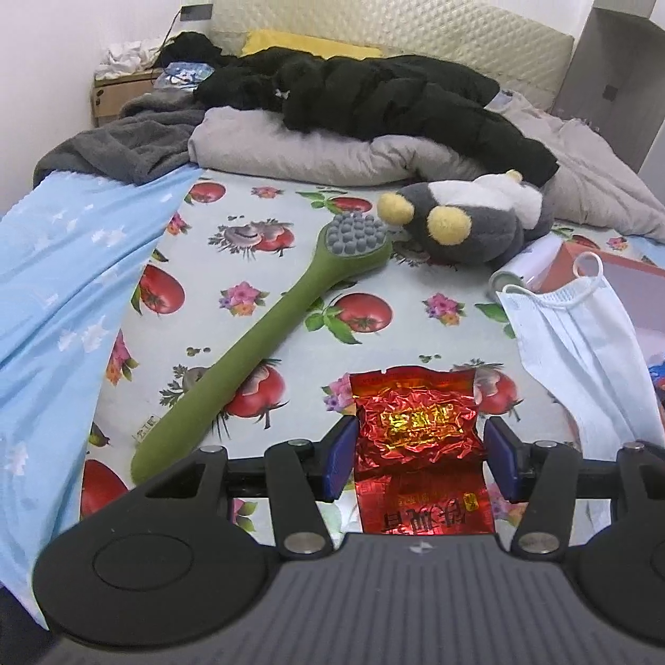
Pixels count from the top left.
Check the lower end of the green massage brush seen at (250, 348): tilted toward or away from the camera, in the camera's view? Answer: toward the camera
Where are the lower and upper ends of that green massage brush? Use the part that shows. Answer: (138, 486) and (378, 219)
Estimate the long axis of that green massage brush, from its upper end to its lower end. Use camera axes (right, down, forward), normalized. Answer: [-0.47, 0.60, -0.64]
